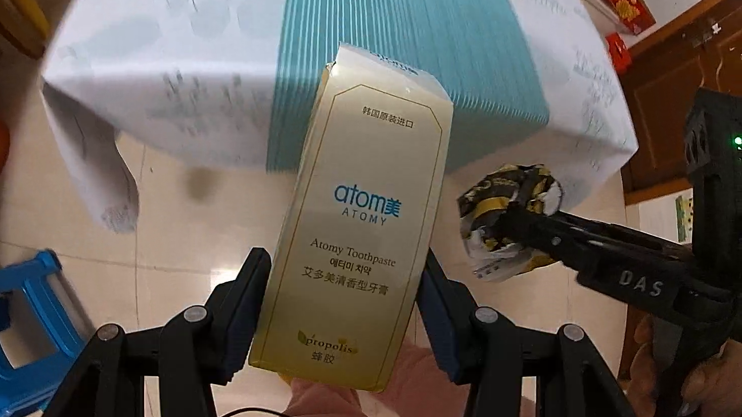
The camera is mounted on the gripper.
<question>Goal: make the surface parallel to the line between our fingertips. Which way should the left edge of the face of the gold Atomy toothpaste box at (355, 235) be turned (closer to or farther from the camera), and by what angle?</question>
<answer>turn it farther from the camera by 5 deg</answer>
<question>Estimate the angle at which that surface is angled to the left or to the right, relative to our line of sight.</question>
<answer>right by 9 deg</answer>
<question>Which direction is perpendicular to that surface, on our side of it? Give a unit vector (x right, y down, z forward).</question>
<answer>[0.21, -0.05, -0.98]</answer>
